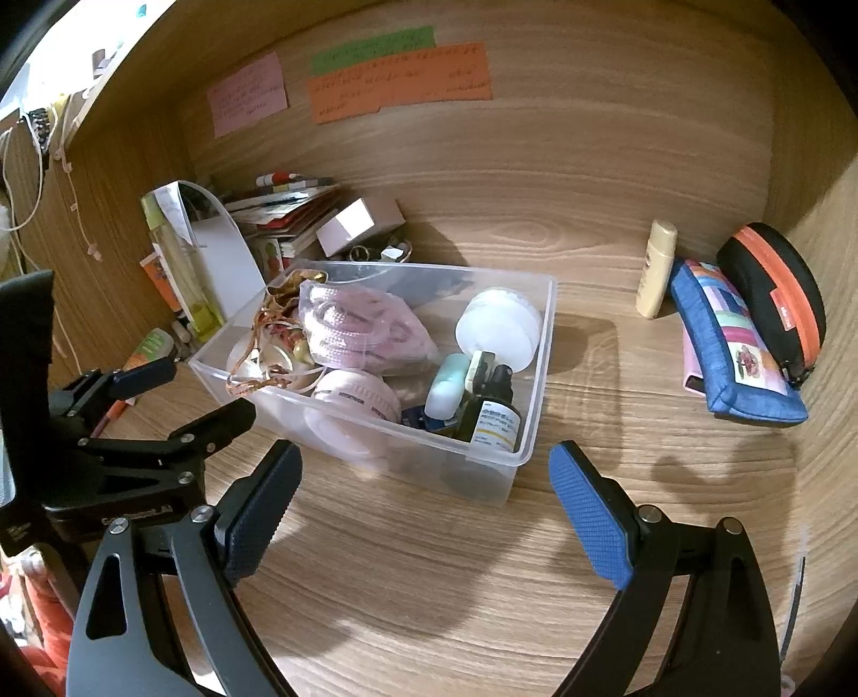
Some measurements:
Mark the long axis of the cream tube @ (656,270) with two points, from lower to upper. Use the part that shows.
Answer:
(644,317) and (665,221)
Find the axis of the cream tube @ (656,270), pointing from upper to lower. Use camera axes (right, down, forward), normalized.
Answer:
[0.15, 0.74, 0.65]
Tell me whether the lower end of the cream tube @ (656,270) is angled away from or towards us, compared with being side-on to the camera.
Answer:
away from us
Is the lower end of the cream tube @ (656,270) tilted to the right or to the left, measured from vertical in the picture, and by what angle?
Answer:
12 degrees to the left
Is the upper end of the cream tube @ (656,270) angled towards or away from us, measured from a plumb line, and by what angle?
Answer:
0 degrees
